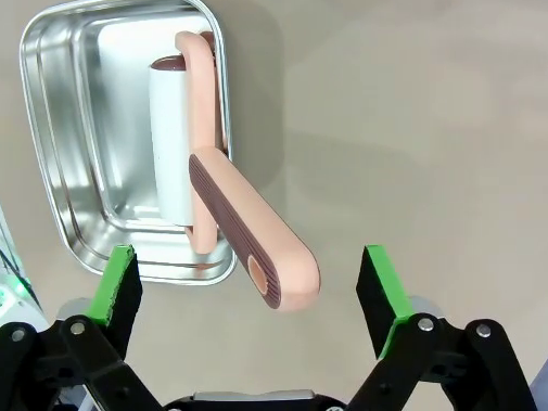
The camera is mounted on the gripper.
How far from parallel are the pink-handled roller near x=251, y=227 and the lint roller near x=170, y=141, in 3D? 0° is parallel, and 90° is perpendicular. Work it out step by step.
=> Ends: upper x=196, y=149; lower x=308, y=305
Axis, lower to upper (right, down, forward): (-0.44, -0.51, 0.74)
Other ends: upper x=167, y=56; lower x=176, y=226
Other axis, lower to upper: (0.05, -0.87, -0.49)
Result: 86°
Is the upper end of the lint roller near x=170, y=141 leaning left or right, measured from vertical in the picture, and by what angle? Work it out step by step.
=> Ends: upper x=167, y=56; lower x=176, y=226
Result: 3° left
